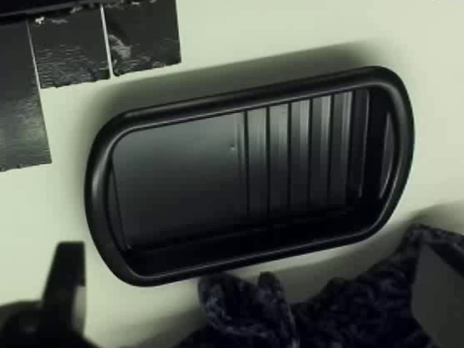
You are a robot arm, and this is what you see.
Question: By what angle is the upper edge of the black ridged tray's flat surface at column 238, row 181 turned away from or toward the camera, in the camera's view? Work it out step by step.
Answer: Normal (right, down, forward): x=0.31, y=0.46, z=-0.83
Result: 30 deg toward the camera.

